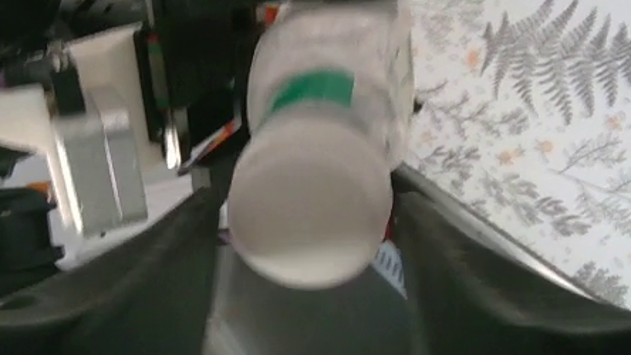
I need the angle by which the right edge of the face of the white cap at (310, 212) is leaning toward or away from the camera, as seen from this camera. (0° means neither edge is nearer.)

Toward the camera by 9 deg

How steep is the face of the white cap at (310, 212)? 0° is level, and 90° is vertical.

49 deg

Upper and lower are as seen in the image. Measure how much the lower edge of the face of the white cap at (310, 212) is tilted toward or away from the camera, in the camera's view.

Away from the camera by 24 deg

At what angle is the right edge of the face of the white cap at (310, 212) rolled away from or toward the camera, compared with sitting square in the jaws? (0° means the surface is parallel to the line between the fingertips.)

Toward the camera by 7 deg

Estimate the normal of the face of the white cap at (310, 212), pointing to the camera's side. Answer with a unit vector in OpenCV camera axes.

(-0.13, 0.35, -0.93)

